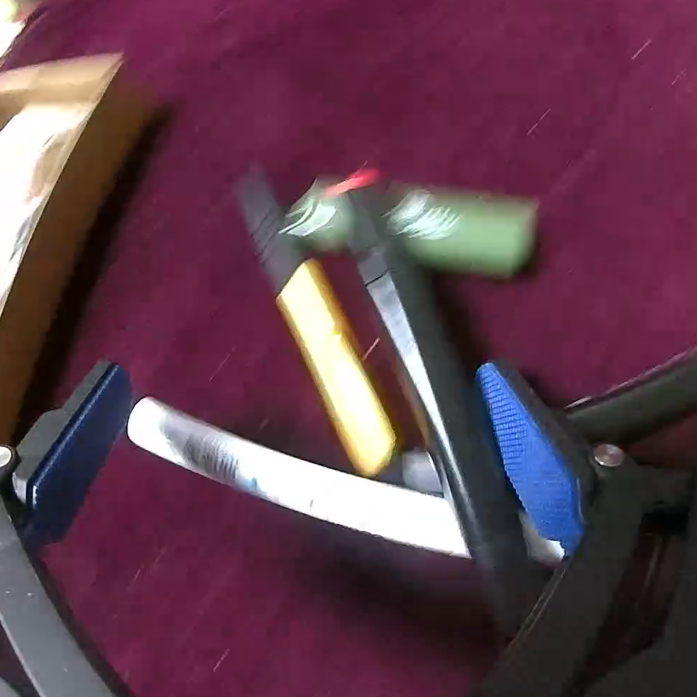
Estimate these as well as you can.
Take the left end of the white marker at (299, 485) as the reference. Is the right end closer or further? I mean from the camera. Closer.
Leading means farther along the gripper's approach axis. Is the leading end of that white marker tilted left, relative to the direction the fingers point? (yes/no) Yes.
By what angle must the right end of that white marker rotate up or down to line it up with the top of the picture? Turn it up by 19°.
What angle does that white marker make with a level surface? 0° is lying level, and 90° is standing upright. 2°.
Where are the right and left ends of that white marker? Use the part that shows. (476, 530) and (130, 414)
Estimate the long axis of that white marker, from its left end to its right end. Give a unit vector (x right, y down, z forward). [0.93, 0.19, -0.32]
